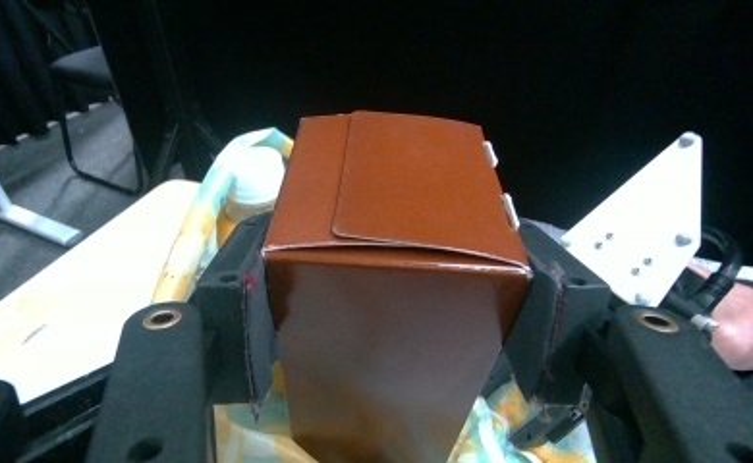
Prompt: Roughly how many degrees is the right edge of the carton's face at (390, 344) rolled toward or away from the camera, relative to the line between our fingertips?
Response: toward by 3°

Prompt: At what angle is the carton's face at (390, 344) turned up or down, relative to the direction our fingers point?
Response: down by 18°

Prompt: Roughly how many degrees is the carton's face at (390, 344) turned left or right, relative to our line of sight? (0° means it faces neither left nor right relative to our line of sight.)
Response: right by 2°

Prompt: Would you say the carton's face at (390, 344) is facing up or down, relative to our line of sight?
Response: down

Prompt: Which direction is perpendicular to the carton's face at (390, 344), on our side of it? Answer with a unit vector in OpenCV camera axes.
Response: x=0.00, y=0.59, z=-0.81

